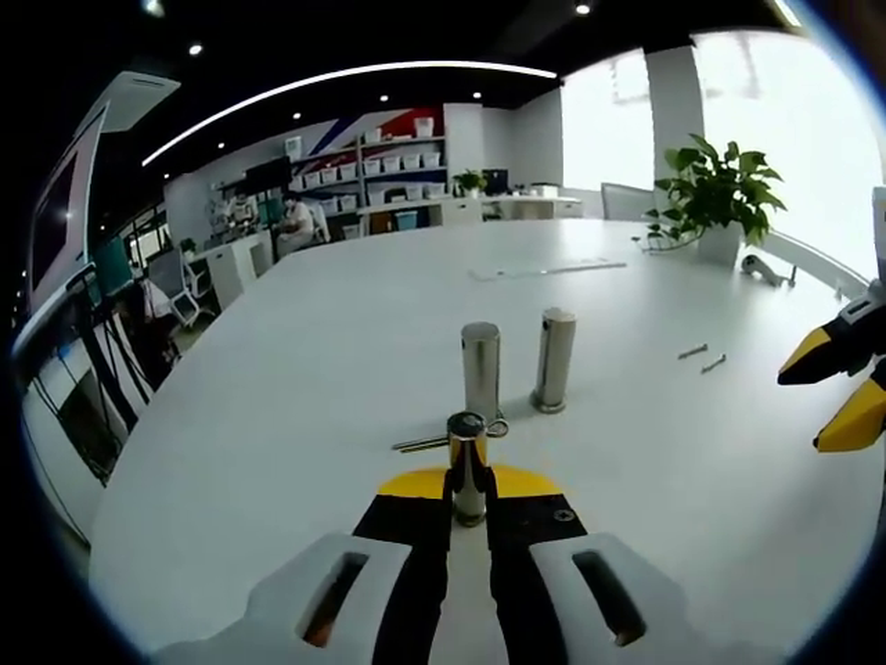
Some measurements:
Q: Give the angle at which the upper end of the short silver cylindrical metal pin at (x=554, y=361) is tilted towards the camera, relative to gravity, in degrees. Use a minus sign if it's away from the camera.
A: -2
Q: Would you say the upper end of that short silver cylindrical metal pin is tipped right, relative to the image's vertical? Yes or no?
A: yes
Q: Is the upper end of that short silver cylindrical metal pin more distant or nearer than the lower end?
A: nearer
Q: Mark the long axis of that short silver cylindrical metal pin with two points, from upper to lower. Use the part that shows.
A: (x=560, y=308) and (x=545, y=413)
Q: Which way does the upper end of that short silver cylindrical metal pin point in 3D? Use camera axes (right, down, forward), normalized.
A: (-0.07, -0.89, -0.45)
